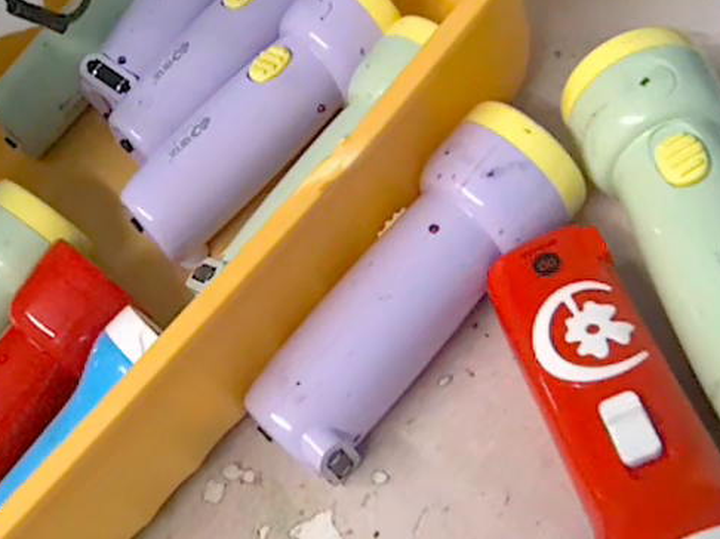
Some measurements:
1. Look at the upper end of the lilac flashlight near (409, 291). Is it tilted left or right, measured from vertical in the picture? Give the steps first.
Ends: upper (539, 126); lower (284, 451)
Result: right
